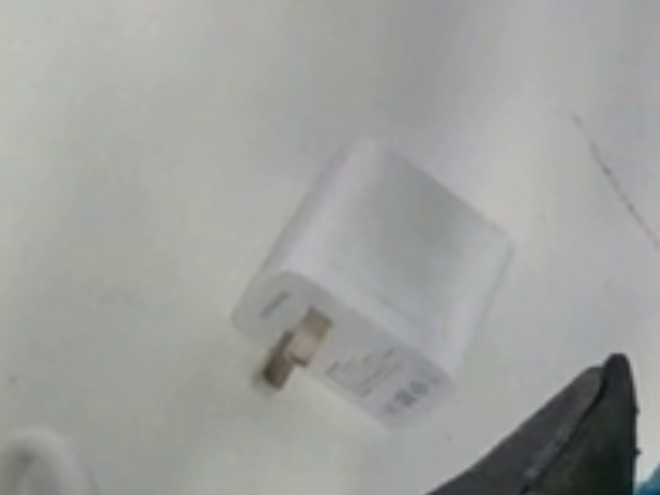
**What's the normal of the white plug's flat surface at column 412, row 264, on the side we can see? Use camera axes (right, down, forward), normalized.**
[0.48, -0.48, -0.73]

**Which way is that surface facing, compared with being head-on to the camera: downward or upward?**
upward

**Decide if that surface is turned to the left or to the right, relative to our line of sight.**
to the right

